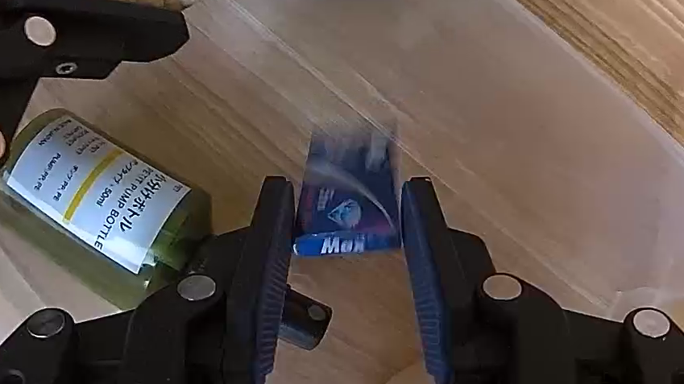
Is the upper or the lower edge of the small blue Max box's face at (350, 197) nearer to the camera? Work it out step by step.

Normal (right, down, forward): [-0.05, -0.37, -0.93]
Result: The lower edge.

